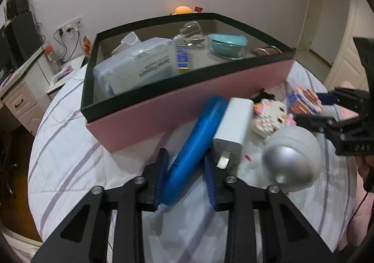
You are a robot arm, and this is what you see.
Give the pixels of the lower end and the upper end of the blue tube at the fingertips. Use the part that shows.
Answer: (163, 203) and (221, 96)
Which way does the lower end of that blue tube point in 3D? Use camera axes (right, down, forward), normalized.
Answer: [-0.47, 0.83, -0.29]
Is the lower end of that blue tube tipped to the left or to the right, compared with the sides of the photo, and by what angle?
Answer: Left by 28 degrees.
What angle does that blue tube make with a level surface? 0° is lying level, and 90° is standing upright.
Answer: 12 degrees.
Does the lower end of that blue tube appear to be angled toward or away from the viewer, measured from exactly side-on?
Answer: Toward.
